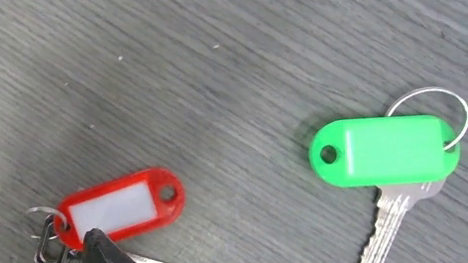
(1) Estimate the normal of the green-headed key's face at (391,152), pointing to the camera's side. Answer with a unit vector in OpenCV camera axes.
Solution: (0.39, -0.12, -0.91)
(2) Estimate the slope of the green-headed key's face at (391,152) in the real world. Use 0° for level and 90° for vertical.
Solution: 11 degrees.
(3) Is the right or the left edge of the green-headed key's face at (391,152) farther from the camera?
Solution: The right edge.
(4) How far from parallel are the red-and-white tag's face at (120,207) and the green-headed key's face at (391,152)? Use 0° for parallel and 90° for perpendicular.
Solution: 7 degrees.
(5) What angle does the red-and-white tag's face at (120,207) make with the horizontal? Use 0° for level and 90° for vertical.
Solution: 6 degrees.
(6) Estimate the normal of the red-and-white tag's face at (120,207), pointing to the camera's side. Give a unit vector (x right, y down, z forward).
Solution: (0.28, -0.07, -0.96)
